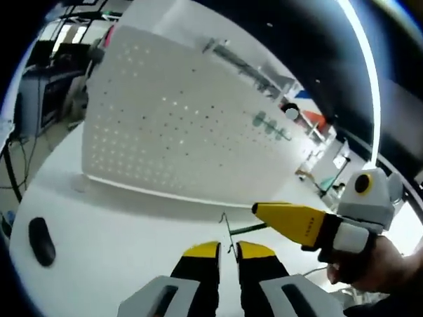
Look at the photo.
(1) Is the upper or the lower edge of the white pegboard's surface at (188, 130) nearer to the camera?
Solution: the upper edge
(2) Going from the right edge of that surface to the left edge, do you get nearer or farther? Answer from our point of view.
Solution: nearer
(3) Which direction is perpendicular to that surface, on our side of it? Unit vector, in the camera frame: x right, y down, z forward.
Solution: [0.28, 0.54, -0.79]
